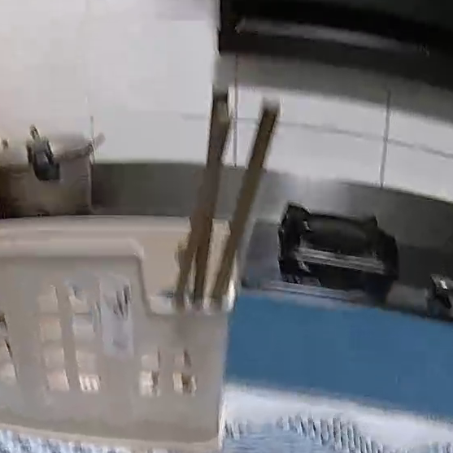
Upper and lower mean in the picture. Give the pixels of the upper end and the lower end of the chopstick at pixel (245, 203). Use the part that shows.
(274, 102) and (215, 304)

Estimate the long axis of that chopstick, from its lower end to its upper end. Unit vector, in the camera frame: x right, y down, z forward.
[0.21, -0.77, -0.60]

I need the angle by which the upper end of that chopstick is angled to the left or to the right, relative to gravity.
To the right by 12°

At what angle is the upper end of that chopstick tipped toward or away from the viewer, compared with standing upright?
Toward the viewer by 23°

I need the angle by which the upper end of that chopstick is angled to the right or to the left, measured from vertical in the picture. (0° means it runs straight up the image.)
To the right by 16°

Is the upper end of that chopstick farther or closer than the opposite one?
Closer

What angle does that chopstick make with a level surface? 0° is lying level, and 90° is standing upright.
65°

